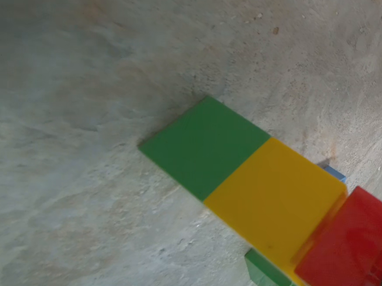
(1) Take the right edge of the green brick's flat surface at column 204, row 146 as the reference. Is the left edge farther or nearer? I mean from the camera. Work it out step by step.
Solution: Normal (right, down, forward): x=-0.42, y=-0.55, z=-0.73
Result: Farther.
